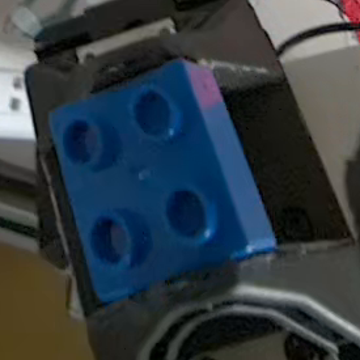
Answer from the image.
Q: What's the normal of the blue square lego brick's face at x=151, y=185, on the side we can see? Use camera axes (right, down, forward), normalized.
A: (-0.16, -0.02, -0.99)
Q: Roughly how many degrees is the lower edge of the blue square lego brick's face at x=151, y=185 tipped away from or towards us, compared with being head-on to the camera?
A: towards by 1°
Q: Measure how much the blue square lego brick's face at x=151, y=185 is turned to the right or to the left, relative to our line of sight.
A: left by 11°
